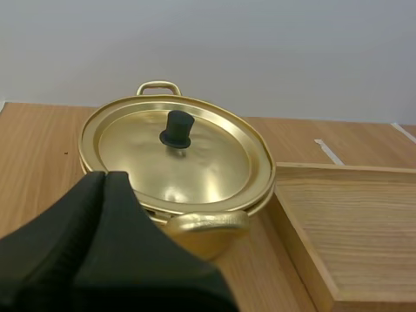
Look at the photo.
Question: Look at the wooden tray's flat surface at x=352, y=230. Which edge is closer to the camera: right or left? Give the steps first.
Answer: Normal (right, down, forward): x=0.19, y=-0.81, z=-0.56
Result: the left edge

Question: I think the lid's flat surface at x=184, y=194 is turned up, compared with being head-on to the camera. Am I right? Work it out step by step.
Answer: Normal (right, down, forward): x=0.20, y=-0.79, z=-0.58
Result: yes

